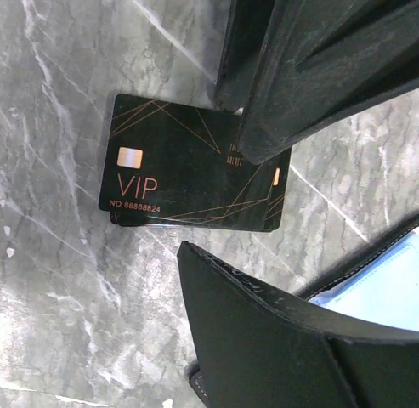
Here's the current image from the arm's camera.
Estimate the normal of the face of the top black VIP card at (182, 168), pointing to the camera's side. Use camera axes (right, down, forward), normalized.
(0.42, 0.20, -0.89)
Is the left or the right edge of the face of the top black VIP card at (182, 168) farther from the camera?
Right.
